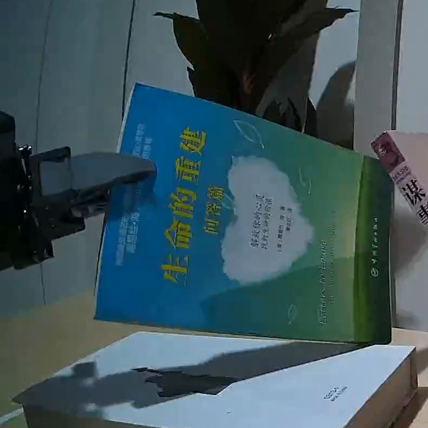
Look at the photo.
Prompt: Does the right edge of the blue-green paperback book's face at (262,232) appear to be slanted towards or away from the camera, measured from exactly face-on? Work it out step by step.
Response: Normal (right, down, forward): [0.37, -0.25, -0.90]
Result: Away

